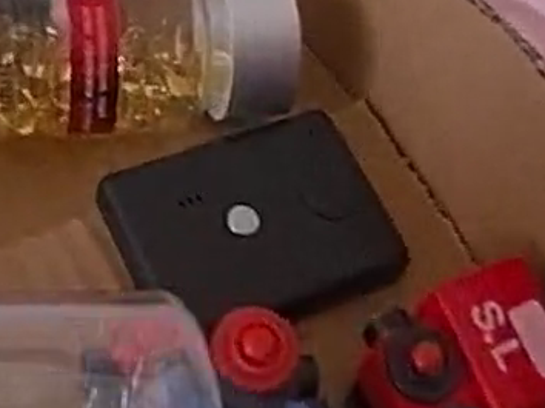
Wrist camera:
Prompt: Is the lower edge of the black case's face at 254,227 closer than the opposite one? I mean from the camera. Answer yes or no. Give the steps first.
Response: Normal (right, down, forward): [0.23, -0.55, -0.80]
Result: yes

